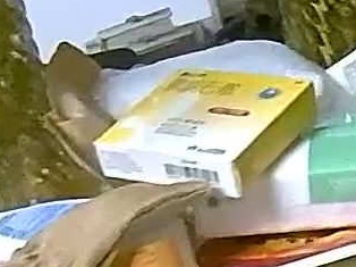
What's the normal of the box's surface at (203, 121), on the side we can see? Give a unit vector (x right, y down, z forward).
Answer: x=-0.25, y=-0.83, z=-0.49
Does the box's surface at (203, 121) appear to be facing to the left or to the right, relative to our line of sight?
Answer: left
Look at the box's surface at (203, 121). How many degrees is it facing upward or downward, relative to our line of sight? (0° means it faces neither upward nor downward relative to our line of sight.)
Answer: up by 60 degrees
